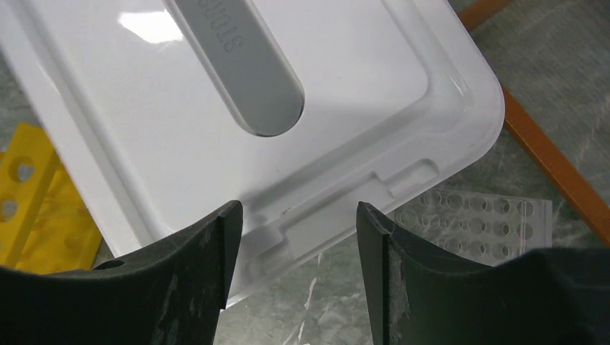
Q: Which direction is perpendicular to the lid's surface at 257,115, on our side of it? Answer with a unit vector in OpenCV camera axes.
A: [-0.01, -0.13, -0.99]
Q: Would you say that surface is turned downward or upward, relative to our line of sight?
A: Up.
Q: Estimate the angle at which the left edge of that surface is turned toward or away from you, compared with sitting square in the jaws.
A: Toward by 1 degree.
